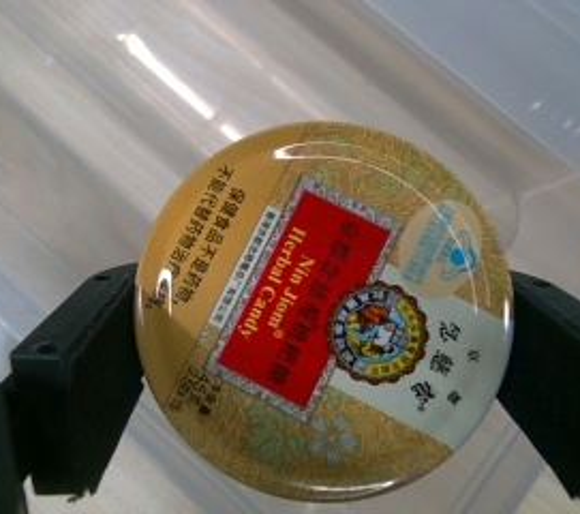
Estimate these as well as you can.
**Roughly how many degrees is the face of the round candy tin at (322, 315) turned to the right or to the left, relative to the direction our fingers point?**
3° left.

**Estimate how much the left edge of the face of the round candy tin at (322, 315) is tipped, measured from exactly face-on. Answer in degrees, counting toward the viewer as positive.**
4

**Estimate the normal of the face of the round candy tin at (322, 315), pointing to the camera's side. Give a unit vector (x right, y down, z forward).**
[0.01, -0.11, -0.99]

